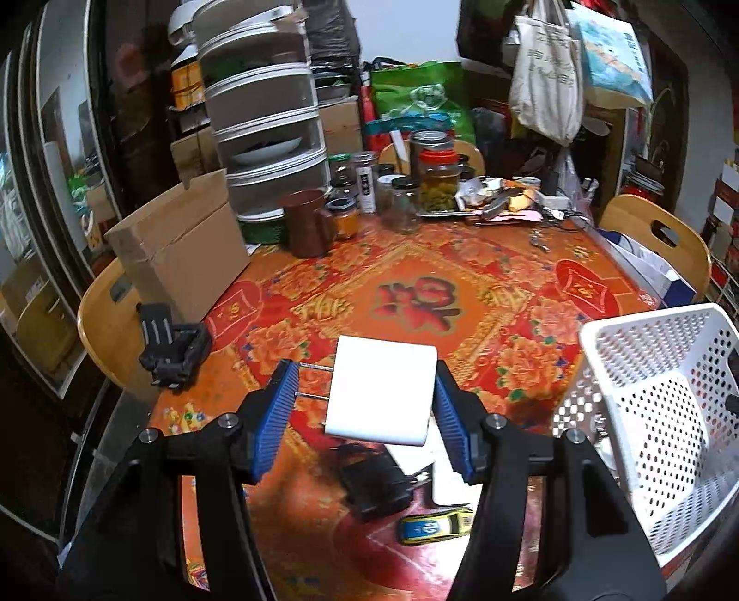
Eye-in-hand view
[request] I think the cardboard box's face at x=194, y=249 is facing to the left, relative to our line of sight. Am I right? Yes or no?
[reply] No
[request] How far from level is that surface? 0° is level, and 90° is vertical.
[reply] 89 degrees
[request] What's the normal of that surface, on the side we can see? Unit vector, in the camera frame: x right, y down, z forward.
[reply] [0.97, 0.05, -0.23]
